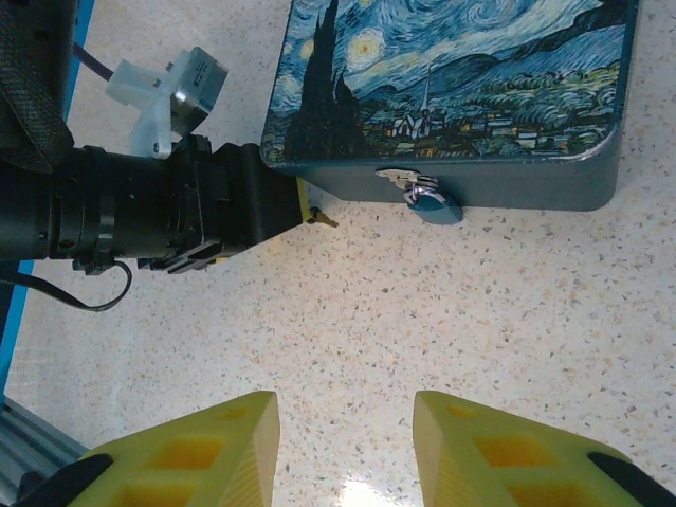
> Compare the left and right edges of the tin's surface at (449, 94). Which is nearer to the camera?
the right edge
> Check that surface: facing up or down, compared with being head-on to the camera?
up
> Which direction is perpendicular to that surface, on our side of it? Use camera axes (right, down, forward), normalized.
x=-0.56, y=-0.19, z=-0.81
